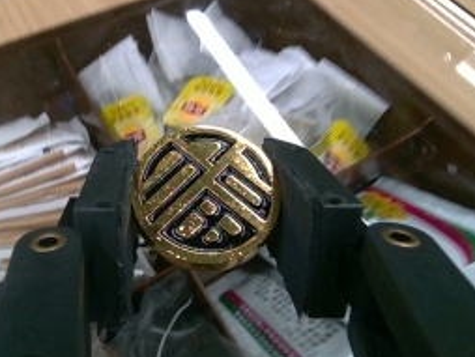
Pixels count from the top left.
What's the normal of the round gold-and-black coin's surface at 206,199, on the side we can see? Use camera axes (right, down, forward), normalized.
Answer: [0.07, -0.43, -0.90]
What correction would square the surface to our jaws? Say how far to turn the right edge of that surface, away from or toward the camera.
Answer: turn it 5° away from the camera
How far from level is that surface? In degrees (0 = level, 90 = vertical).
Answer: 7°
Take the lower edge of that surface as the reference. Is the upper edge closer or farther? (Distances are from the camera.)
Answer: farther
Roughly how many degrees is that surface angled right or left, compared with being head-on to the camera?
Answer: 1° right
